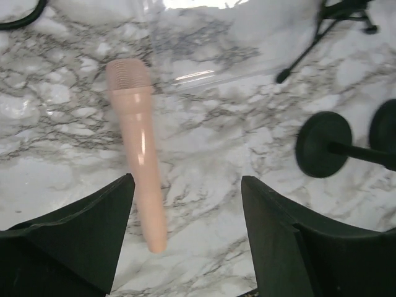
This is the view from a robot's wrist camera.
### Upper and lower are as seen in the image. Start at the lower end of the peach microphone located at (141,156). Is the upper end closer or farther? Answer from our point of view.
closer

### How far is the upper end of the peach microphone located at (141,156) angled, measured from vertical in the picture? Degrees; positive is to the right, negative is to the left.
-11

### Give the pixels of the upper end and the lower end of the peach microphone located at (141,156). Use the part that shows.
(124,59) and (159,252)

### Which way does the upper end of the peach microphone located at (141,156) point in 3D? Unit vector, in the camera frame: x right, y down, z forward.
x=-0.10, y=-0.94, z=-0.31

